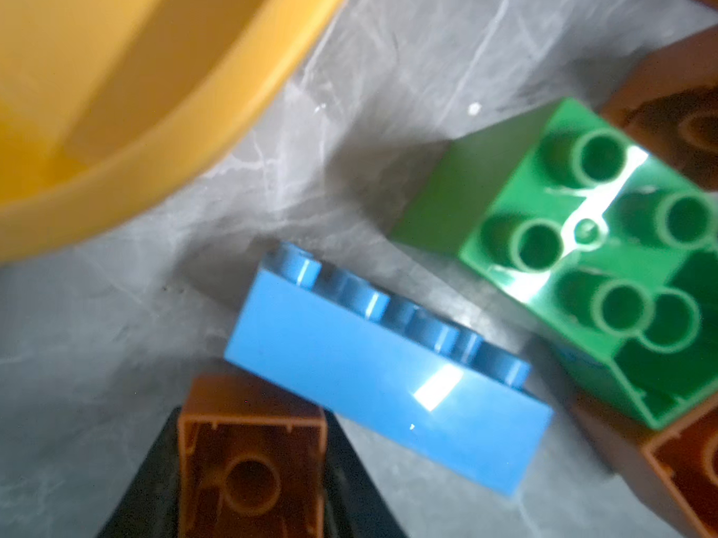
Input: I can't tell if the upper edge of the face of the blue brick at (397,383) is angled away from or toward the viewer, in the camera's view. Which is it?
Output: Toward.
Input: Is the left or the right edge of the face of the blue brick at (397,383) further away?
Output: Right.
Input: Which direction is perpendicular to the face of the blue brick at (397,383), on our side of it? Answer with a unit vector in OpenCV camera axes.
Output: x=0.21, y=0.15, z=-0.97
